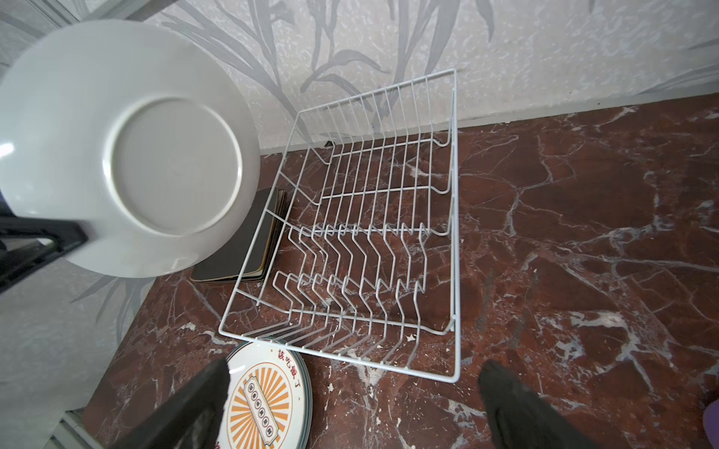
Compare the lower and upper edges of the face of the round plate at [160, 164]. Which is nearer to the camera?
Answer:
the upper edge
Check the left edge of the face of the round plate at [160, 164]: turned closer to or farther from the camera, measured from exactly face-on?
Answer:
closer to the camera
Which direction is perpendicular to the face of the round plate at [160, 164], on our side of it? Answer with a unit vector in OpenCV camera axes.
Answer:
(0.84, 0.27, -0.46)
